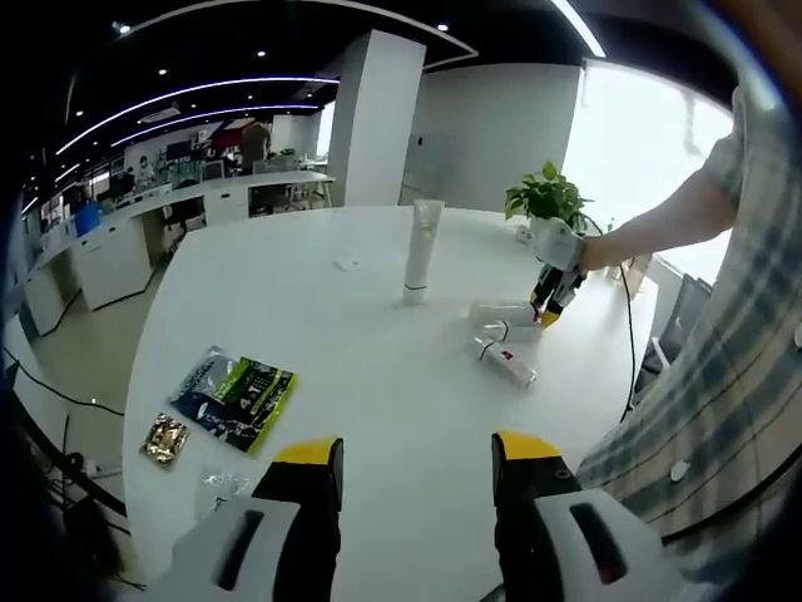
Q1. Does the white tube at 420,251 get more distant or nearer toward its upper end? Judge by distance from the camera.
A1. nearer

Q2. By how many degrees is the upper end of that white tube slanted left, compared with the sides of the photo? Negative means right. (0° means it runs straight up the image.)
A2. -10

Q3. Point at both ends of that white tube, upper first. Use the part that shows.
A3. 429,199 and 411,304

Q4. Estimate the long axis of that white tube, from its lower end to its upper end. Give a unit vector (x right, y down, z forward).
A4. (0.12, -0.86, -0.50)

